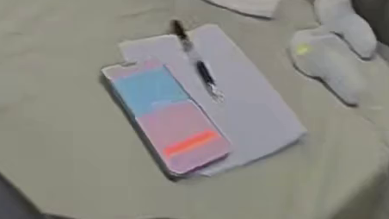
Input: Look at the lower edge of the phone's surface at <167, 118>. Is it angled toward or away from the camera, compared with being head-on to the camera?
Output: Toward the camera
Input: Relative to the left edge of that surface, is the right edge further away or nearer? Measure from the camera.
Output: Further away
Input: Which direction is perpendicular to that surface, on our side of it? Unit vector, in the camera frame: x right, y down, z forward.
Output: [0.30, -0.72, -0.63]
